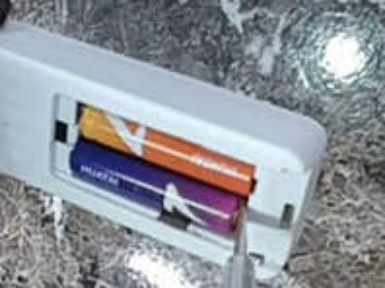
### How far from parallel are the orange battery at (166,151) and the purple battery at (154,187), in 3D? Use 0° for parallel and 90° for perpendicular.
1°

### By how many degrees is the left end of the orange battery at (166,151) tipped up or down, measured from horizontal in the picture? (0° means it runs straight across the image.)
up by 20°

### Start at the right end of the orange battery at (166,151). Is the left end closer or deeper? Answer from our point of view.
deeper

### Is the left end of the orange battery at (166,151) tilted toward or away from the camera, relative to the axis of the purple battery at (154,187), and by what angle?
toward by 1°

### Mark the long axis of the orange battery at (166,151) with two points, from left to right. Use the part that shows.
(78,118) and (253,183)

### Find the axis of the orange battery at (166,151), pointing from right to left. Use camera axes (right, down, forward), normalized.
[-0.90, -0.32, 0.30]

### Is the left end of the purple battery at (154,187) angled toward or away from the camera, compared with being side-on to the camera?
away

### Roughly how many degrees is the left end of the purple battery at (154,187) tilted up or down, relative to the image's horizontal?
up by 22°

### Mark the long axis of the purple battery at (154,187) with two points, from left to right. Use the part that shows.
(71,153) and (237,219)

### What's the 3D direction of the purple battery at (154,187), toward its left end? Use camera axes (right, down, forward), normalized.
[-0.89, -0.32, 0.32]

